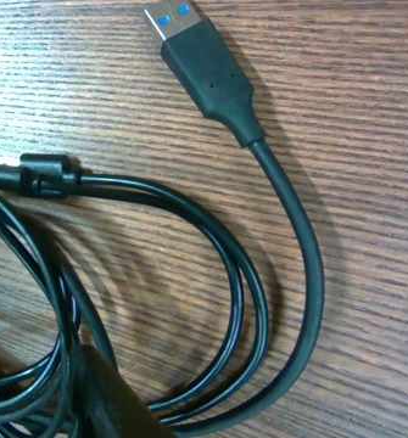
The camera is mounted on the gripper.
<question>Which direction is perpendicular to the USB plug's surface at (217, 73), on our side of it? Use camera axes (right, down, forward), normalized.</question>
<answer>(0.17, -0.02, -0.99)</answer>
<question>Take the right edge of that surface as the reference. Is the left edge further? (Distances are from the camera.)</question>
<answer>Nope</answer>
